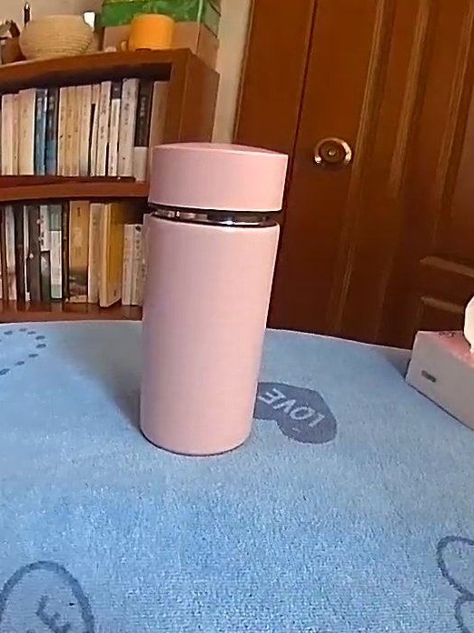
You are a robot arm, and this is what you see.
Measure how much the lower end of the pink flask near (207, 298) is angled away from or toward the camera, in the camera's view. 18 deg away
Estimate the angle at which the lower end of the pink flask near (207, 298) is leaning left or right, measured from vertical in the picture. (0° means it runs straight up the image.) 3 deg left
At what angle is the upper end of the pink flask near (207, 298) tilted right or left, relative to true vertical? 3 deg left
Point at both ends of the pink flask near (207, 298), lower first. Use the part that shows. (200, 456) and (217, 143)
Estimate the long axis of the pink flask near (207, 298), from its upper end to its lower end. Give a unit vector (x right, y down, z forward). [-0.07, 0.94, 0.32]
